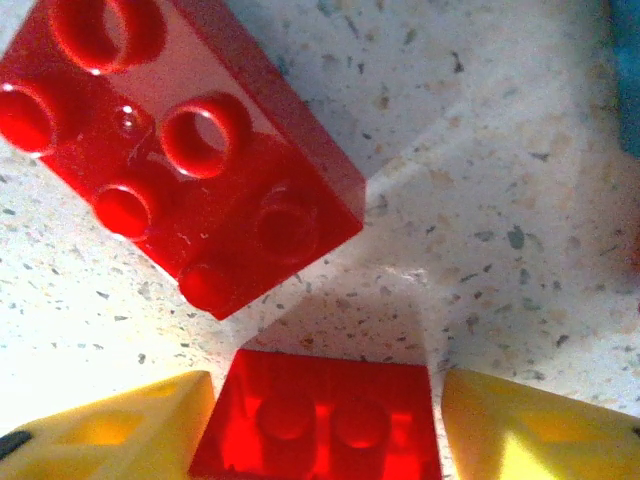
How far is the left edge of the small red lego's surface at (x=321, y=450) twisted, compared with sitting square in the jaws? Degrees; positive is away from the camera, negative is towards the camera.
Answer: -1
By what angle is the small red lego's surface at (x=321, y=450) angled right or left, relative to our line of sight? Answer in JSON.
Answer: {"direction": "none", "degrees": 0}
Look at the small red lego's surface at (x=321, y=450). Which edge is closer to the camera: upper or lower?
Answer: Lower
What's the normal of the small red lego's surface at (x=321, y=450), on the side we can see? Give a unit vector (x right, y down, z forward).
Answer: x=-0.01, y=-0.86, z=-0.52
